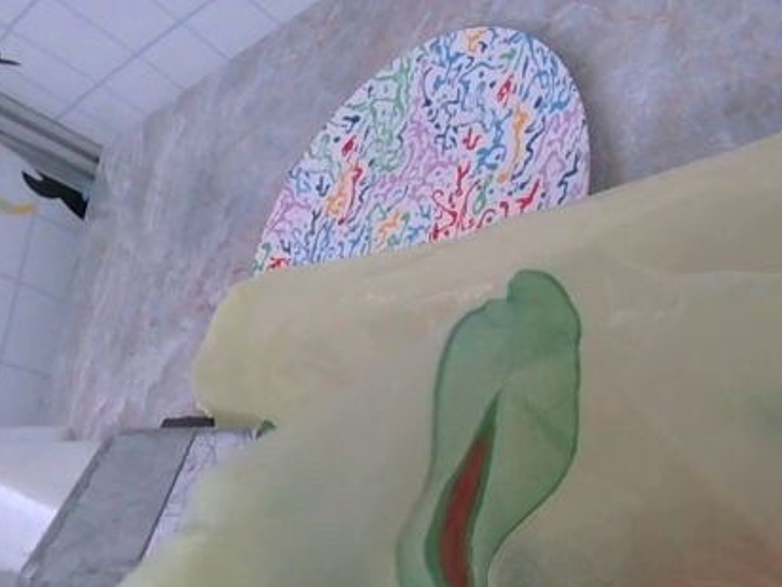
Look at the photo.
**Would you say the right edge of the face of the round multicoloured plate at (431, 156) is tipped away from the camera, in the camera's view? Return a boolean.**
false

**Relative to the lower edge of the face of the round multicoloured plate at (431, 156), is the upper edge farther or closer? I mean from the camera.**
farther

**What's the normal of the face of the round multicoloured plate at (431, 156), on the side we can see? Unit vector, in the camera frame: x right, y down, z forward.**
[-0.72, -0.37, -0.60]

